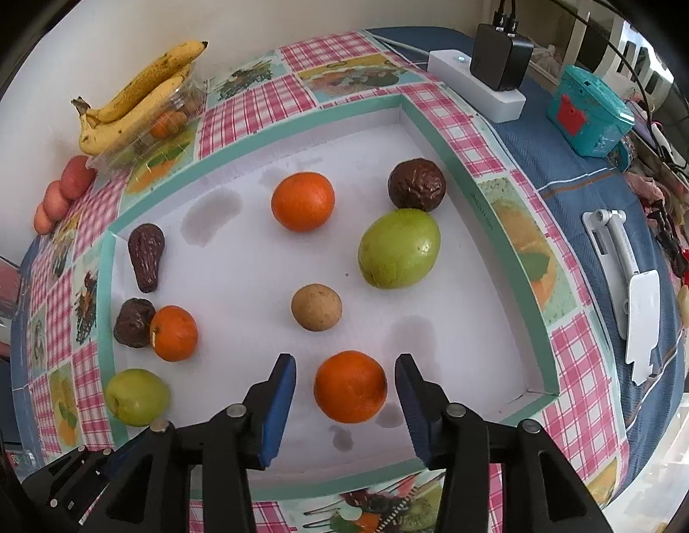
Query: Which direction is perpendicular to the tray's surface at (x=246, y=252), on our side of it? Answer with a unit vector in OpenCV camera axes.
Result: [-0.12, -0.34, -0.93]
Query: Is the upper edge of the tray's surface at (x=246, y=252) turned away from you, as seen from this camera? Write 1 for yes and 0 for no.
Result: 1
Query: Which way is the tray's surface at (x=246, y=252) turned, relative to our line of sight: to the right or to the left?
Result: Left.
